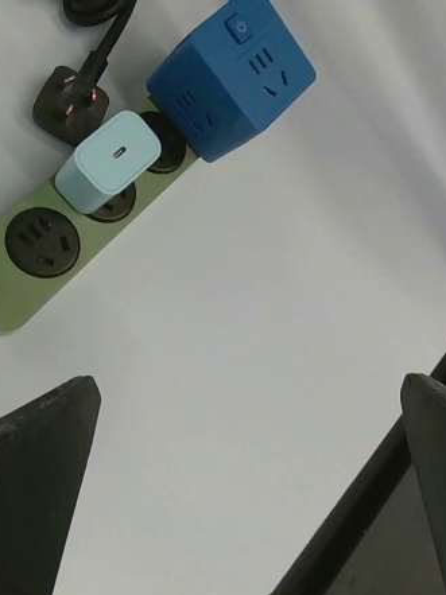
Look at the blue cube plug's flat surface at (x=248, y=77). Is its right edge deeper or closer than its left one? Deeper
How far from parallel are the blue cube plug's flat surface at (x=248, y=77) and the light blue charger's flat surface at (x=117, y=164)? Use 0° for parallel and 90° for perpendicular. 1°
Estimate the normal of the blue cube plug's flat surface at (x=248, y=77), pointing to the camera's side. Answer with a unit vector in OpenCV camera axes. x=0.46, y=-0.05, z=-0.89
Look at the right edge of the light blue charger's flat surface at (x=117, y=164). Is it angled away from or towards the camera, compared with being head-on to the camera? Away
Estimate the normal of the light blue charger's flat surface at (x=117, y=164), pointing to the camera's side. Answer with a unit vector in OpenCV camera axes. x=0.47, y=-0.05, z=-0.88
